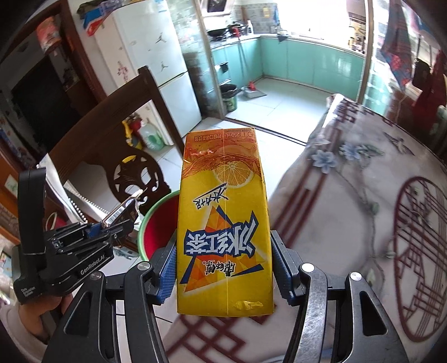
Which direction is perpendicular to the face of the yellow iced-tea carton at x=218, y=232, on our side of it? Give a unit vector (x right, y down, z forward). x=-0.08, y=-0.46, z=-0.89
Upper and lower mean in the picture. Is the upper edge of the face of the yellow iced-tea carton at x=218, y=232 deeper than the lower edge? yes
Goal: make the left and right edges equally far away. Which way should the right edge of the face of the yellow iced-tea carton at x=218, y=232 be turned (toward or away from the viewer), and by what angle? turn it 6° away from the viewer
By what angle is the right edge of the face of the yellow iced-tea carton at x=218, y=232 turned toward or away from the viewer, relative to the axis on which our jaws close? 5° toward the viewer
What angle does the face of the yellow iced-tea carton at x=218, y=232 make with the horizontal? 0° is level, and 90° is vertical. 10°
